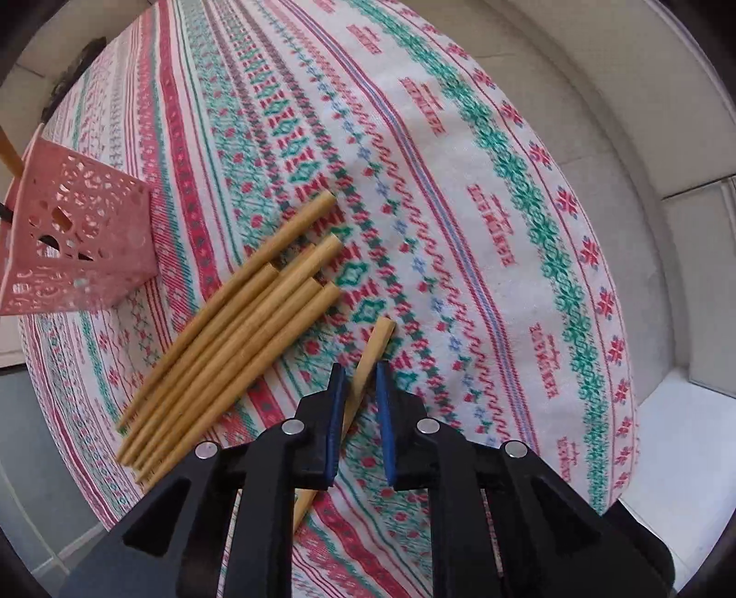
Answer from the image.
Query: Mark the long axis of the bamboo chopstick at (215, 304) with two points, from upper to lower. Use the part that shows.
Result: (332, 194) and (118, 429)
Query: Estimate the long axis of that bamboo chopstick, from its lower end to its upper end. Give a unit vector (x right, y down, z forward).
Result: (0.77, -0.64, -0.06)
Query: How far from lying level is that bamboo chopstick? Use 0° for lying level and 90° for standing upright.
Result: 2 deg
